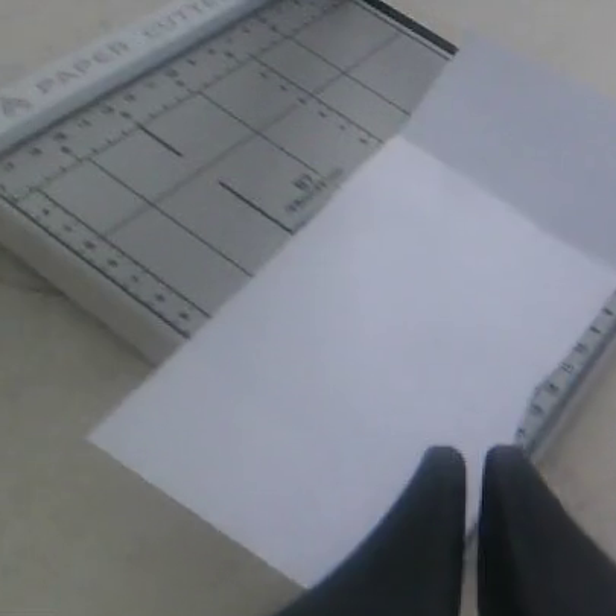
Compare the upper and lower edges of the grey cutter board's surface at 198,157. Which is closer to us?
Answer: The lower edge
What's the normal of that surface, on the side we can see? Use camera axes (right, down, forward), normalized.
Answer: [-0.02, -0.56, -0.83]
